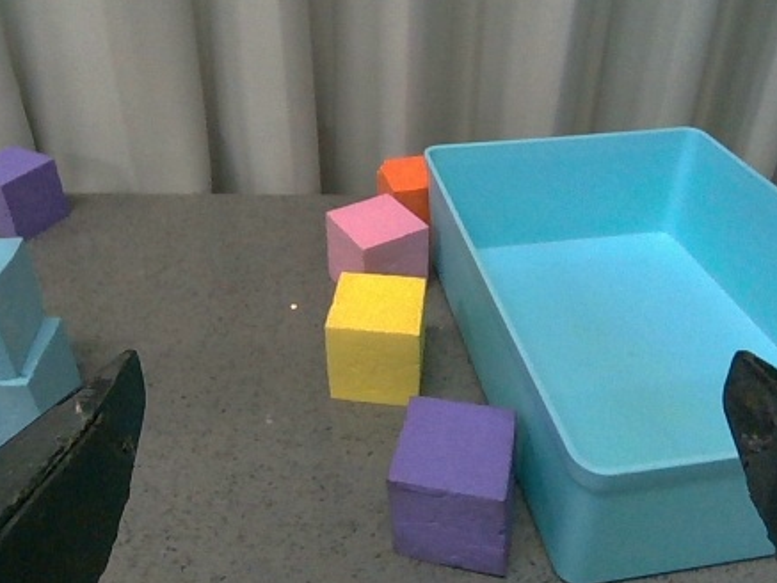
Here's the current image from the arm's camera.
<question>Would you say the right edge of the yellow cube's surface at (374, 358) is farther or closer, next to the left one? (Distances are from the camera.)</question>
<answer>Closer</answer>
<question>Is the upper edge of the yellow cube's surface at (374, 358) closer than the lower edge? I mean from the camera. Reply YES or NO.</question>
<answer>YES</answer>
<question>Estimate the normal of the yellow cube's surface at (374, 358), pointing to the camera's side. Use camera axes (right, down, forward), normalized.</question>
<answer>x=-0.14, y=0.61, z=-0.78</answer>
